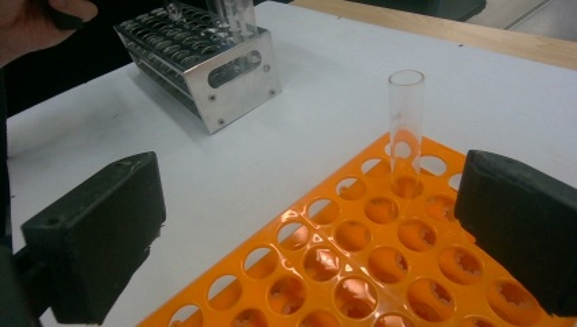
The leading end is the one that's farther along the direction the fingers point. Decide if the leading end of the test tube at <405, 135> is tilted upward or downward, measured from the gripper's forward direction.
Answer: down
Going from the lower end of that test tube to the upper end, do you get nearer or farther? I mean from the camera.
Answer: nearer
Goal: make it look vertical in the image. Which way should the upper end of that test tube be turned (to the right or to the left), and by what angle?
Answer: turn it 1° right
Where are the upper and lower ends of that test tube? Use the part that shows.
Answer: <404, 70> and <406, 198>
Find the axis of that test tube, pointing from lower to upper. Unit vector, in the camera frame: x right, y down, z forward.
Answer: (-0.26, -0.73, -0.63)
